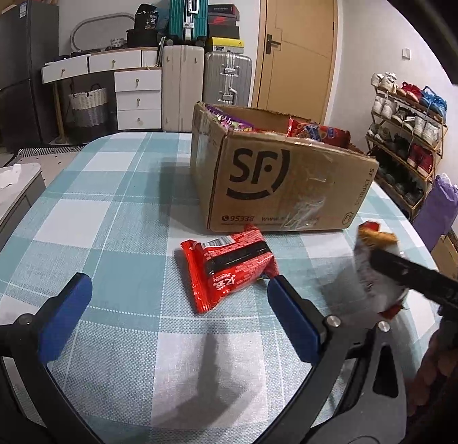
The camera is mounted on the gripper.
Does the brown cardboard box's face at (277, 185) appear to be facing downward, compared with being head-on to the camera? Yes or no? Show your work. Normal (right, down, forward): (0.19, 0.68, -0.71)
Result: Yes.
